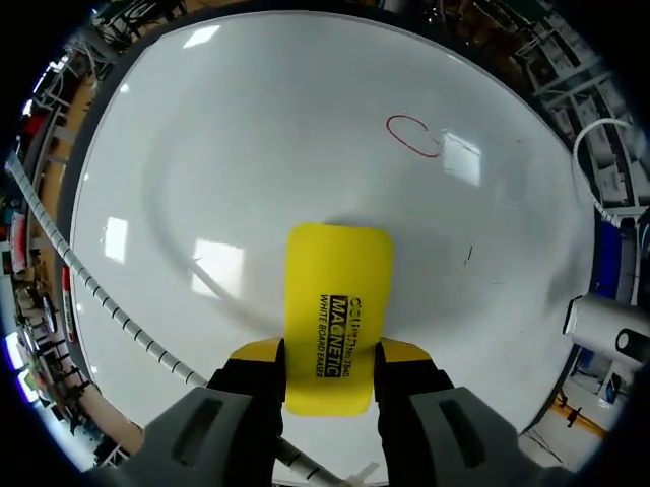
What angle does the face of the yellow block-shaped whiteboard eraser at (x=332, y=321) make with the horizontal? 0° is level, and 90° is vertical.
2°
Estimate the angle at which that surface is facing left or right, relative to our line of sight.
right by 5°
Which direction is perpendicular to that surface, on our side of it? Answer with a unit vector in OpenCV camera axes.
(0.05, -0.02, -1.00)
